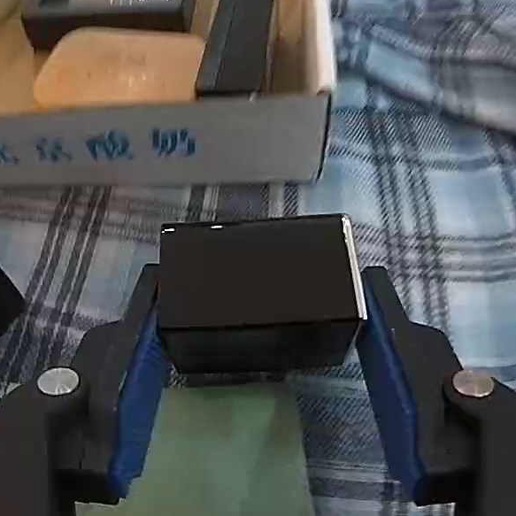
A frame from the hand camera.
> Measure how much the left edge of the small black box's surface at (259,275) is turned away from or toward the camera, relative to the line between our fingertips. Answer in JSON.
{"direction": "away", "degrees": 2}
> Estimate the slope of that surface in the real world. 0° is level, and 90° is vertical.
3°.
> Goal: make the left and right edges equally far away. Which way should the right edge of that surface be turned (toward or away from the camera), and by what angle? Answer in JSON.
{"turn": "away", "degrees": 2}
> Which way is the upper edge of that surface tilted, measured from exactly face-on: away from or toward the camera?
Away.
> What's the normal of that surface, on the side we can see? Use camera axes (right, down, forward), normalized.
(-0.03, -0.47, -0.88)
